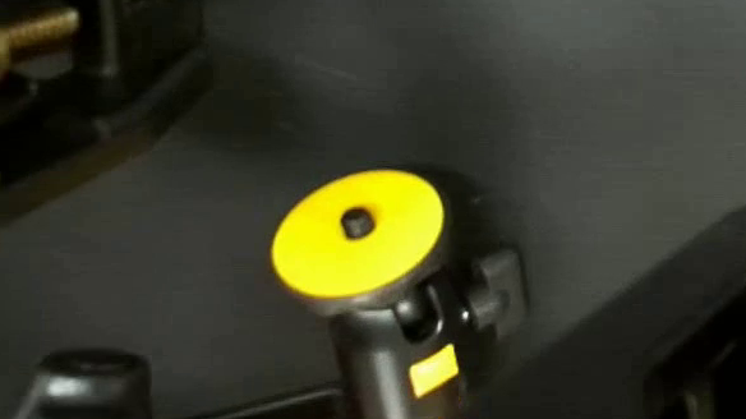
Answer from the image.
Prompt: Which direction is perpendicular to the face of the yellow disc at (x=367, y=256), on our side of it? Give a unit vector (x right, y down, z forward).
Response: x=-0.27, y=-0.58, z=-0.76

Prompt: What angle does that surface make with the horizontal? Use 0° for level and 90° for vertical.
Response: 65 deg

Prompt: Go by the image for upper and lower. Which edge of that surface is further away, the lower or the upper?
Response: The upper edge

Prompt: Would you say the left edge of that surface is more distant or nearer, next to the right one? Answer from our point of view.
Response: More distant

